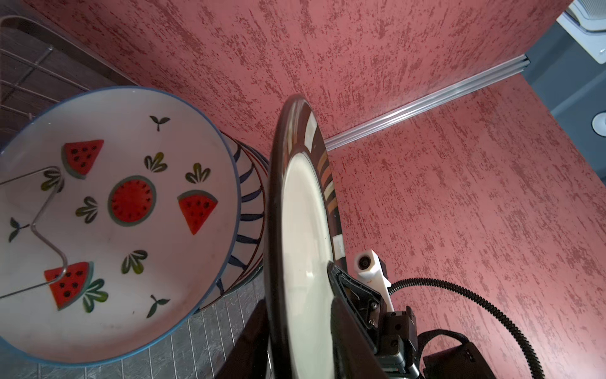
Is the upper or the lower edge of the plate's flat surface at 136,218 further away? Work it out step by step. Normal (right, down, forward): [0.06, -0.23, -0.97]
Result: Upper
